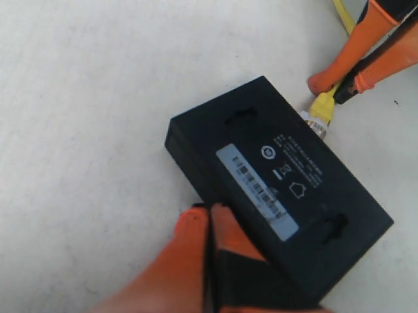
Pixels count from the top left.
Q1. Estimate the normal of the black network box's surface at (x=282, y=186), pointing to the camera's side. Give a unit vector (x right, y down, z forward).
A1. (0.24, -0.44, -0.87)

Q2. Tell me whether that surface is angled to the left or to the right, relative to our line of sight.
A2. to the right

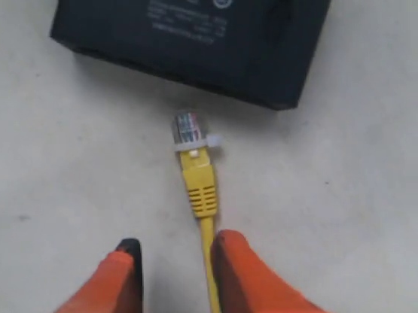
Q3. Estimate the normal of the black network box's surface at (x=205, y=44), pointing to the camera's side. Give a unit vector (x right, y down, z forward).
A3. (0.06, 0.08, -0.99)

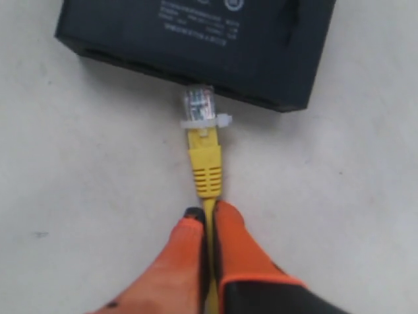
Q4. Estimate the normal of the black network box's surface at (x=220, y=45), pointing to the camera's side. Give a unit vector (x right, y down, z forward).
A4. (0.13, 0.13, -0.98)

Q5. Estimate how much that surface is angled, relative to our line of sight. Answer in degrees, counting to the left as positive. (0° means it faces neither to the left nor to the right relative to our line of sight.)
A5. -10

